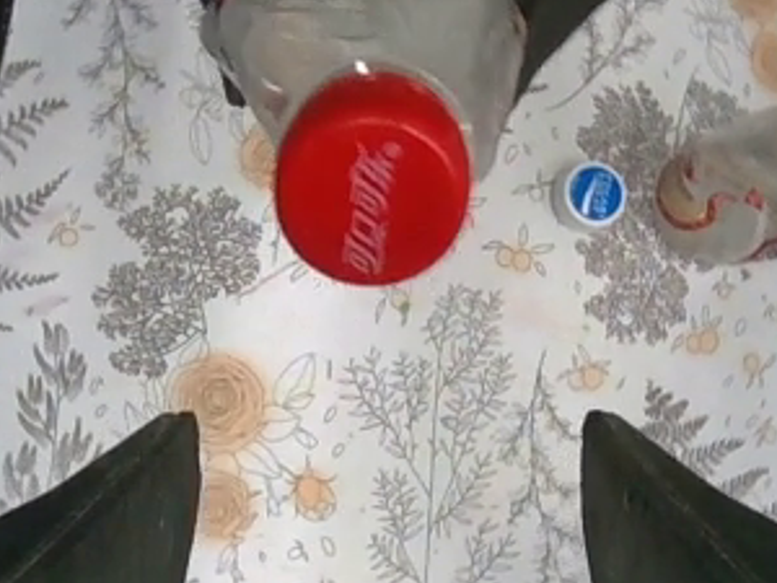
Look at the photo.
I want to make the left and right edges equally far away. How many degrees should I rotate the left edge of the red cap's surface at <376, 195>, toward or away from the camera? turn it 3° toward the camera
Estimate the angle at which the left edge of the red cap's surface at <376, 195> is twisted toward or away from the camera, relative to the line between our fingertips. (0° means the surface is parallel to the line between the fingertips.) 2° away from the camera
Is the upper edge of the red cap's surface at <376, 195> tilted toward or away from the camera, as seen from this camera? toward the camera
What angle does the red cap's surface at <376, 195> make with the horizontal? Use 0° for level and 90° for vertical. 32°
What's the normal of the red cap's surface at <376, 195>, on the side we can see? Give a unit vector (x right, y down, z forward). (-0.04, 0.38, -0.93)
